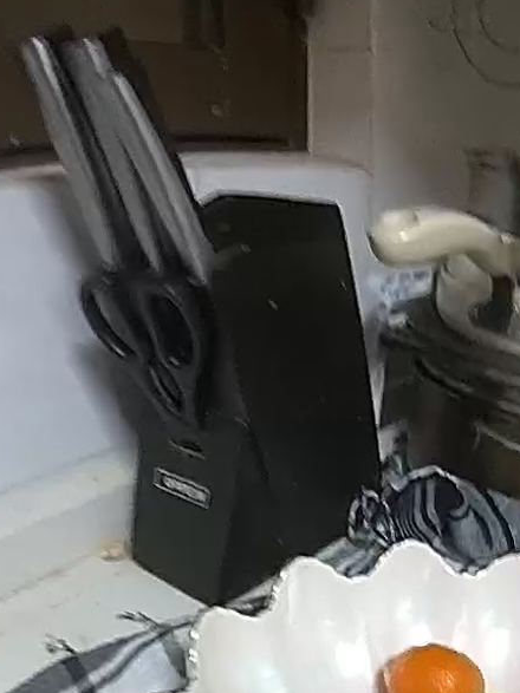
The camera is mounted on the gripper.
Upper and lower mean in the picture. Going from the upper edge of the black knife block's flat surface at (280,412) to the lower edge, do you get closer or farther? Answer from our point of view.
farther
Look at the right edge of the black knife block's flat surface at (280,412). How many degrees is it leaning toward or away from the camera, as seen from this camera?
away by 50 degrees
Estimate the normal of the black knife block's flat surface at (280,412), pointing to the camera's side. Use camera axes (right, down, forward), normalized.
(0.73, 0.20, -0.66)
